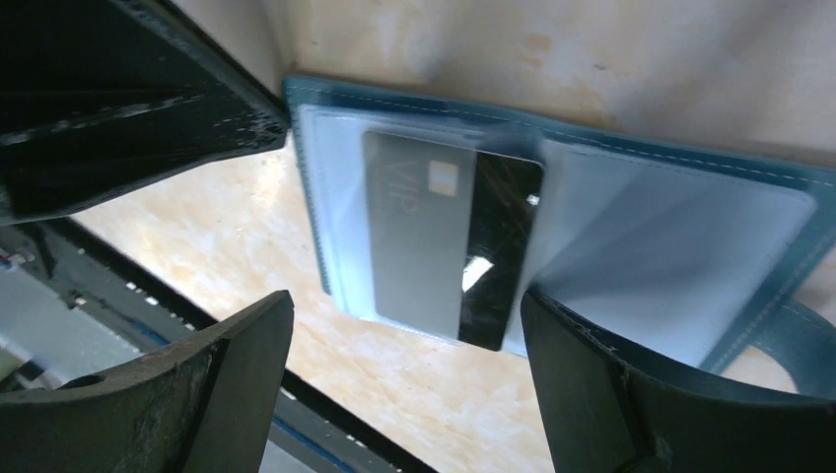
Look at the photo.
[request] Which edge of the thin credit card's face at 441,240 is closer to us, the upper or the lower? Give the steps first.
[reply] Normal (right, down, forward): (-0.36, 0.56, -0.75)
Result: The upper edge.
